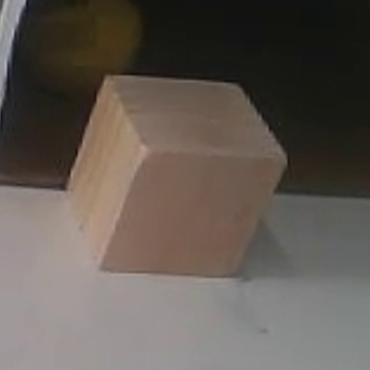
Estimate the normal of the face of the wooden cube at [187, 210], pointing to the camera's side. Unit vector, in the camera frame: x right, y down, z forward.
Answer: x=0.30, y=0.62, z=-0.72
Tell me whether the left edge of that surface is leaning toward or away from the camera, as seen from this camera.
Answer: toward
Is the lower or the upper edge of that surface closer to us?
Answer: upper
